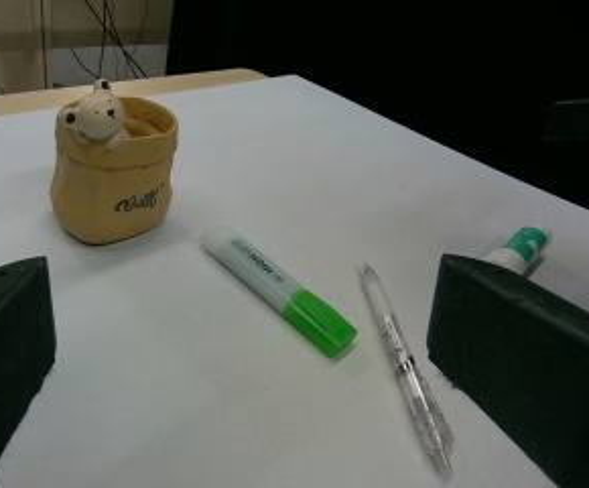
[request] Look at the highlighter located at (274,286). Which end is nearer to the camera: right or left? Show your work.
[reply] Ends: right (346,347); left (206,230)
Axis, left to right (right, down, forward): x=0.74, y=0.56, z=-0.38
Result: right
